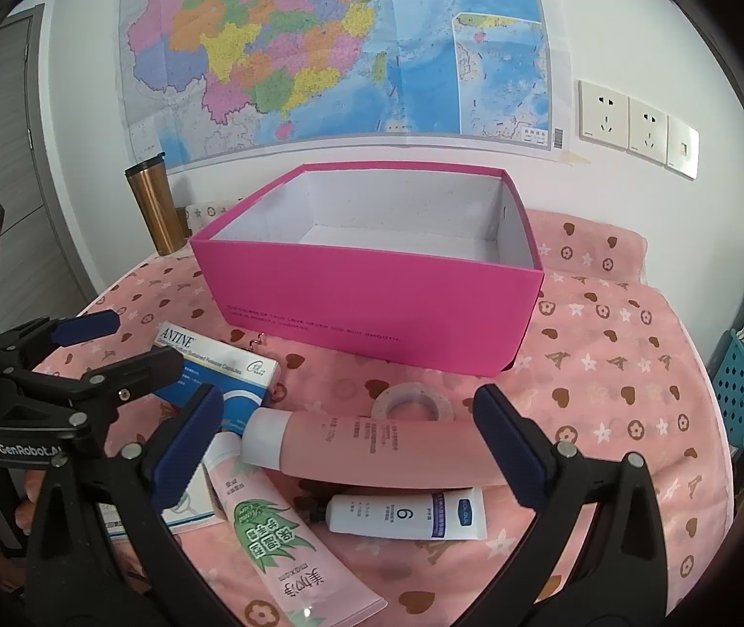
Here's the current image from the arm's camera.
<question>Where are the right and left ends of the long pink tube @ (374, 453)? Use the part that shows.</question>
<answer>(506, 453) and (243, 433)</answer>
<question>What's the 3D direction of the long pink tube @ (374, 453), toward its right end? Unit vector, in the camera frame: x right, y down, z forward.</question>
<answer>(0.99, 0.11, 0.05)</answer>
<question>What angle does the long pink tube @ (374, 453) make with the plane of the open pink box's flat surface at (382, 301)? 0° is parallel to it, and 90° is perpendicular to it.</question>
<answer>15 degrees</answer>
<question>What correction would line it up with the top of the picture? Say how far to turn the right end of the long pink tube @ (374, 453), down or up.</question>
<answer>Turn it up by 4 degrees</answer>
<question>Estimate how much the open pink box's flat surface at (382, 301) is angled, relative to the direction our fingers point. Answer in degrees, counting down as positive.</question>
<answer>28</answer>
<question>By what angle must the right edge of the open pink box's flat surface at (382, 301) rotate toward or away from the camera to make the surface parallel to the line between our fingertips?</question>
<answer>Turn it away from the camera by 21 degrees</answer>
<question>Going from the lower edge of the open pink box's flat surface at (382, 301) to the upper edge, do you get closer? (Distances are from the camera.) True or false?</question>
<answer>True</answer>
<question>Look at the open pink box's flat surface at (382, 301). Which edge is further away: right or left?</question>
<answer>Left</answer>
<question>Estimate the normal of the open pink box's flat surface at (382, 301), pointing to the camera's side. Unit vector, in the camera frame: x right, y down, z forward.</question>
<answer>(-0.30, 0.65, -0.69)</answer>
